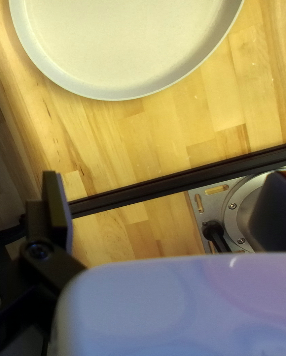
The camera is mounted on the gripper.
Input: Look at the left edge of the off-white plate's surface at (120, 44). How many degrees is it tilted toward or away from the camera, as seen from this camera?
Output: toward by 4°
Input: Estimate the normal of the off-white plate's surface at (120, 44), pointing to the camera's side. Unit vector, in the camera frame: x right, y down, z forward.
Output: x=0.12, y=0.39, z=-0.91
